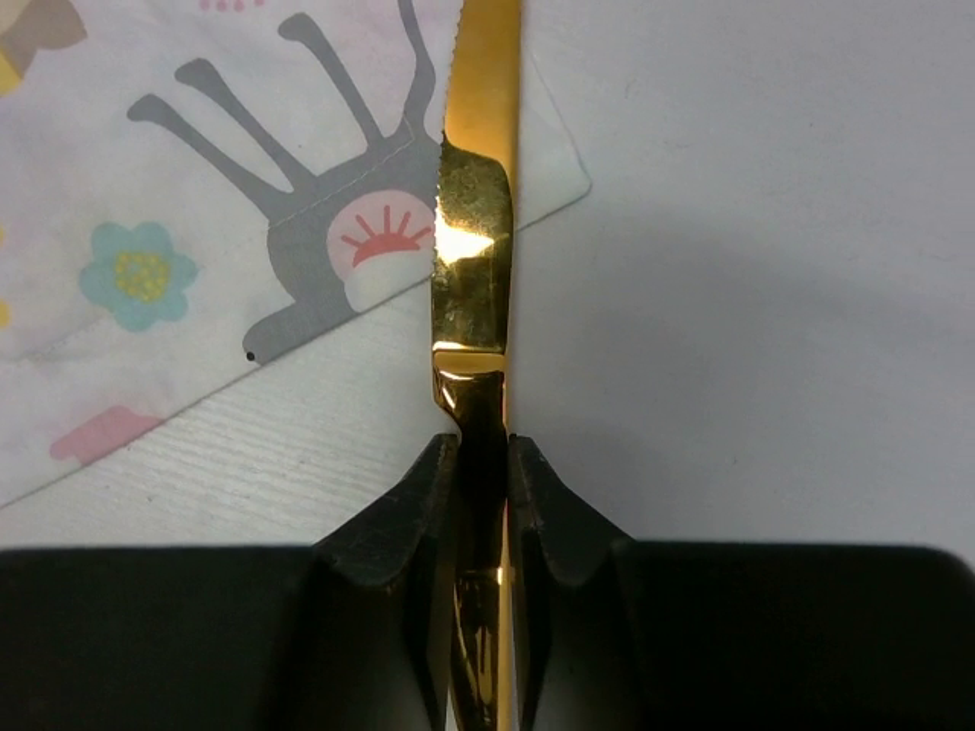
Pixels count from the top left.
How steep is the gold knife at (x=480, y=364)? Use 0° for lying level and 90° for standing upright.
5 deg
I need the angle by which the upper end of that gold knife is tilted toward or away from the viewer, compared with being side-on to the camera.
toward the viewer by 5 deg
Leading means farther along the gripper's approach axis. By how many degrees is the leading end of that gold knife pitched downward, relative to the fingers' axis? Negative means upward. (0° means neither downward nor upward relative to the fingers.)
-44
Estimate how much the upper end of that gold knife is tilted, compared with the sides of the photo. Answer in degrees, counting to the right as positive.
-1
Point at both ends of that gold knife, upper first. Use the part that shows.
(x=476, y=0) and (x=484, y=730)
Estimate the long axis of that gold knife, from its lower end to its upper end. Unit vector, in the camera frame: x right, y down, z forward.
(-0.01, -1.00, -0.06)
